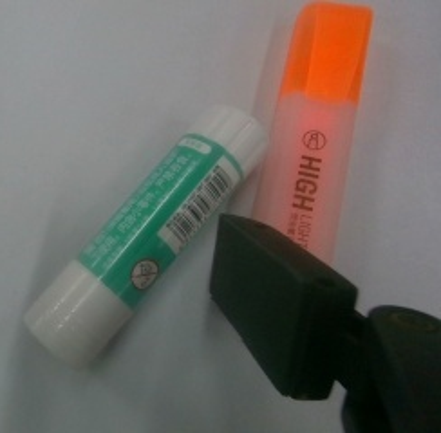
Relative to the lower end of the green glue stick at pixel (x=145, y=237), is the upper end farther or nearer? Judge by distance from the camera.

Farther

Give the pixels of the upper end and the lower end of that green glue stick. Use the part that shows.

(x=249, y=115) and (x=48, y=349)

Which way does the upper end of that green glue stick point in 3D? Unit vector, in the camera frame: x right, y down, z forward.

(0.57, -0.74, 0.35)

